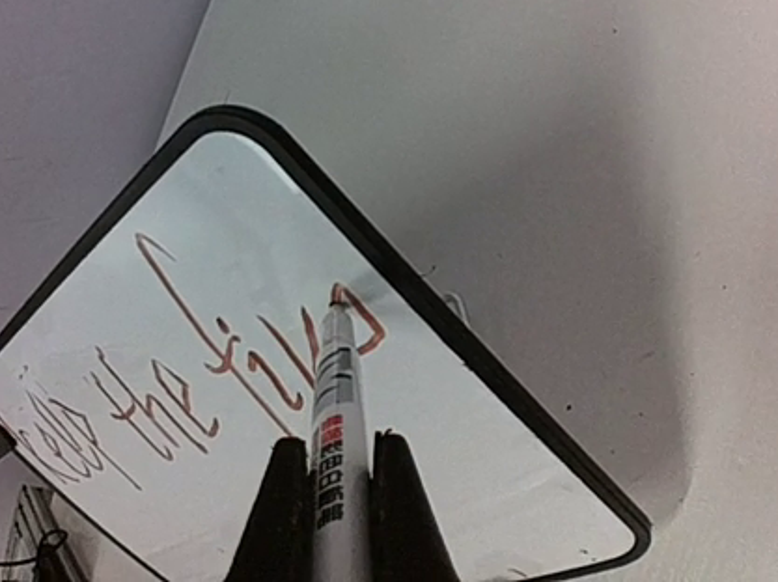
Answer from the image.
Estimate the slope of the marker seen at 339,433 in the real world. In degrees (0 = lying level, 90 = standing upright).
30 deg
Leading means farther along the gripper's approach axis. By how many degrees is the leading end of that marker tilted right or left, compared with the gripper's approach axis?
1 deg left
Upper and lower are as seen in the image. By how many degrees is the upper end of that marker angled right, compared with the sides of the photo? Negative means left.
-2
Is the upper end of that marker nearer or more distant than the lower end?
more distant
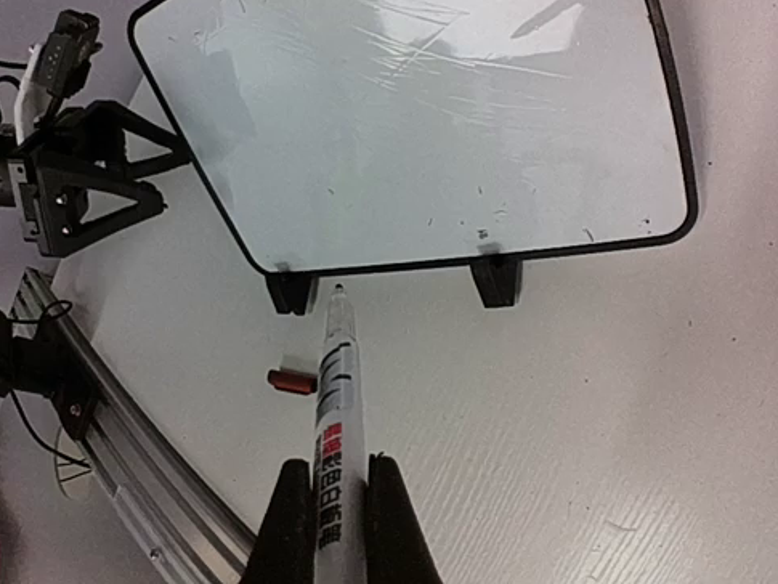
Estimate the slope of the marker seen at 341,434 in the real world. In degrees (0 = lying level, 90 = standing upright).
37 deg
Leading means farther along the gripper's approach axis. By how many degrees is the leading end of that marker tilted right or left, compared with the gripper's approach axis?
0 deg
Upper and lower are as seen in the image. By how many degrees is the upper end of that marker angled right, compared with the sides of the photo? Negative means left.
0
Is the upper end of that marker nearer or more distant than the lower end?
more distant
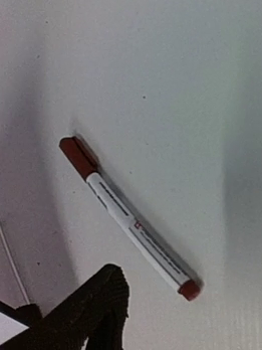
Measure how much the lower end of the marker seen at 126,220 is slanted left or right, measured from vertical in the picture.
39 deg right
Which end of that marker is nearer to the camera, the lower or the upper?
the lower end
